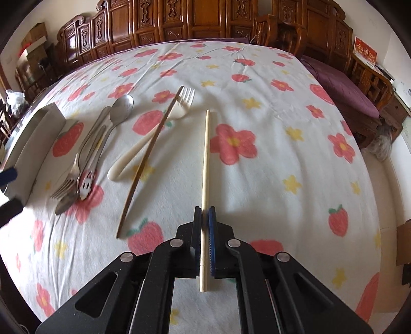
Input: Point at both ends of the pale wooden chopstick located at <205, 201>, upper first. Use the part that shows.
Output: <206, 110> and <203, 292>
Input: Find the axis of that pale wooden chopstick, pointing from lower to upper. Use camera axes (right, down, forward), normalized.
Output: x=0.02, y=-0.86, z=0.51
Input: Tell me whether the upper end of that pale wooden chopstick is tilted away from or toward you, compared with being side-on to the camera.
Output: Away
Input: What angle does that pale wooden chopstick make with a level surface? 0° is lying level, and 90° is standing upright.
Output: 1°
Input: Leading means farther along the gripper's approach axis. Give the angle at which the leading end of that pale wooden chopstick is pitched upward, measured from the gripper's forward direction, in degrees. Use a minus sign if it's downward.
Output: 47
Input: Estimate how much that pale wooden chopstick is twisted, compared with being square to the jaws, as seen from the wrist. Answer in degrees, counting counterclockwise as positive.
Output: -1
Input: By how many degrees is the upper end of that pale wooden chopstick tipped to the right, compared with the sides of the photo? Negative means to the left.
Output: 1
